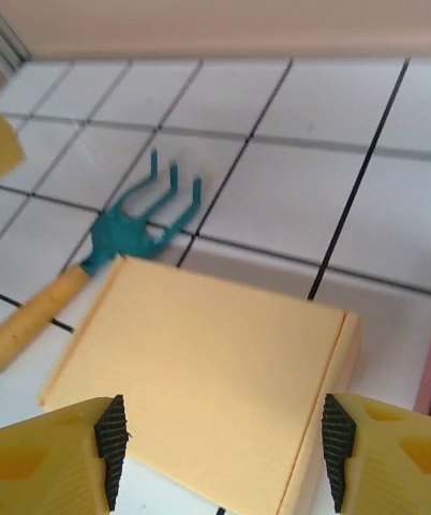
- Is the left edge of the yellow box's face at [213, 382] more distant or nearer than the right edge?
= More distant.
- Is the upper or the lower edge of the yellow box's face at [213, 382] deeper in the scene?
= Upper.
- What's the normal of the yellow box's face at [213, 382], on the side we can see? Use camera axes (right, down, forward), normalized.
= [-0.32, -0.53, -0.79]
